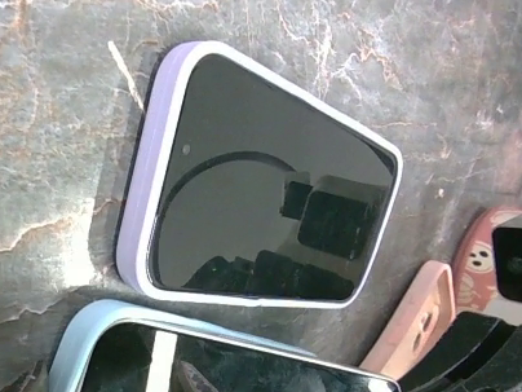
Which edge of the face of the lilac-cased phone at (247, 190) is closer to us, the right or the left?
left
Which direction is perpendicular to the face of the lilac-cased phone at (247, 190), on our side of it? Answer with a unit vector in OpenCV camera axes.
(0.80, 0.16, -0.58)
